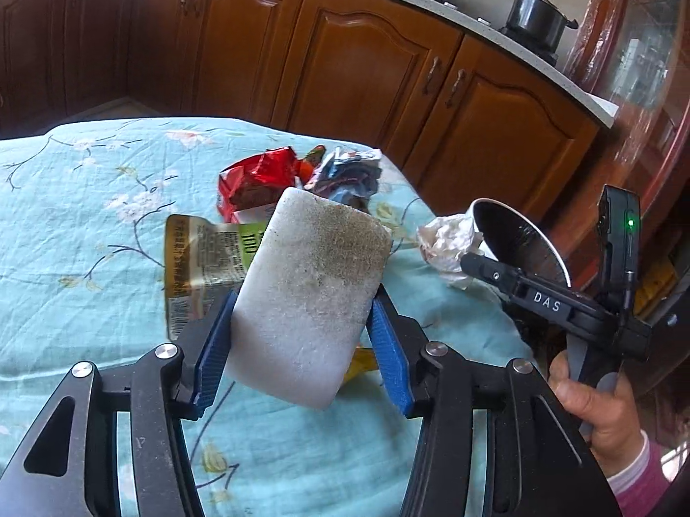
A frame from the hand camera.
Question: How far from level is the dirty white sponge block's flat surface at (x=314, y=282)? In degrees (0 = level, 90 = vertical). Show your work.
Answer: Normal (right, down, forward): (0.18, -0.15, -0.97)
Up: (0.33, -0.63, -0.71)
Result: 33 degrees

